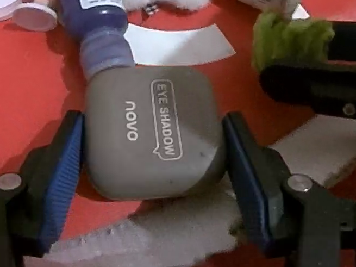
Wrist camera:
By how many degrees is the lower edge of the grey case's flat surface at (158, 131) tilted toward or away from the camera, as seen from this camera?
22° toward.
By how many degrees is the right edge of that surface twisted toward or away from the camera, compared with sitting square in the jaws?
5° away.
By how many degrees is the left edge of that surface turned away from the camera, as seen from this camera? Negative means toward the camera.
-7
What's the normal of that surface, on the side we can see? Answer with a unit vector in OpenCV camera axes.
[0.17, -0.37, -0.91]
